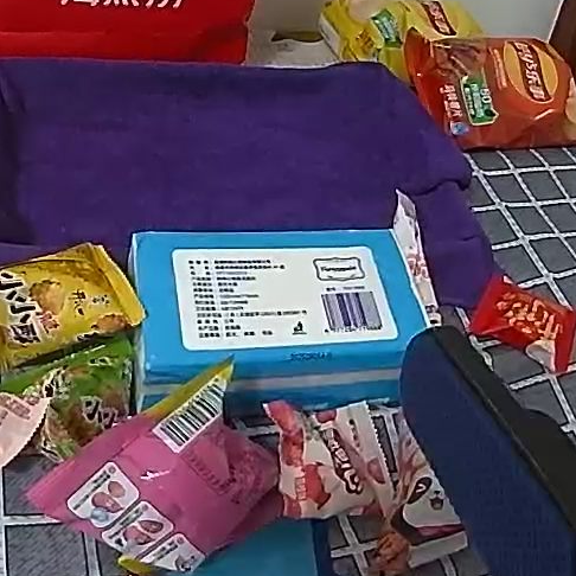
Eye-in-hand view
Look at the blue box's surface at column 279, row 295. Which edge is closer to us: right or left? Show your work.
Normal (right, down, forward): [0.23, -0.60, -0.76]
Result: left
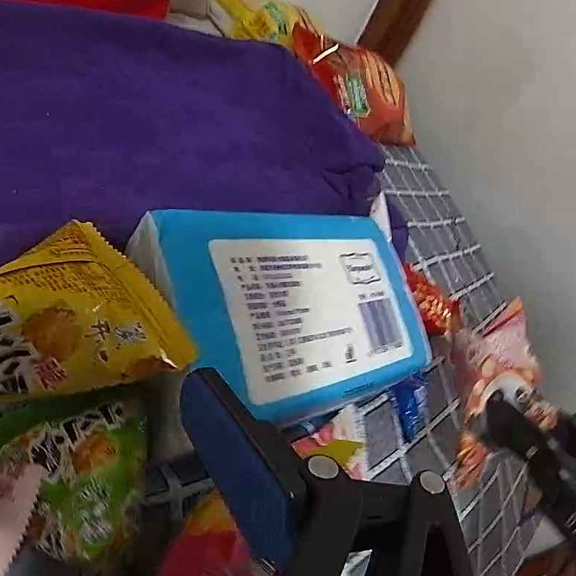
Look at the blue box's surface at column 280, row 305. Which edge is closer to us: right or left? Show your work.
Normal (right, down, forward): [0.62, -0.44, -0.65]
Result: left
